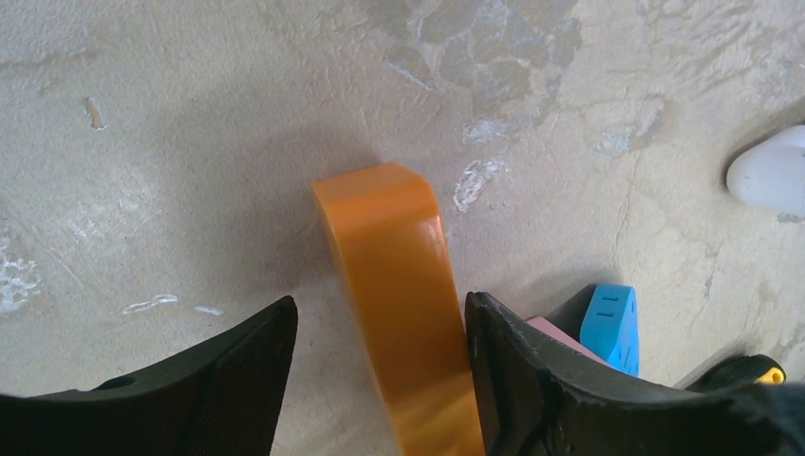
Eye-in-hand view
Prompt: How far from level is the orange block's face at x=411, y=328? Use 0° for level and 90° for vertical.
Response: 2 degrees

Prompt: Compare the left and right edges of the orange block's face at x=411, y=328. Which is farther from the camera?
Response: the right edge

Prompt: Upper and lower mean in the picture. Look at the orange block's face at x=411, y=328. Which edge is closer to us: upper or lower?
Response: the upper edge

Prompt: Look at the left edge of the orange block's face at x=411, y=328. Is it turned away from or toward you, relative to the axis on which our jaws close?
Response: toward me

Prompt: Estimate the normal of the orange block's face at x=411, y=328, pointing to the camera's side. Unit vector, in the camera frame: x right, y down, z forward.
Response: (0.33, 0.24, -0.91)

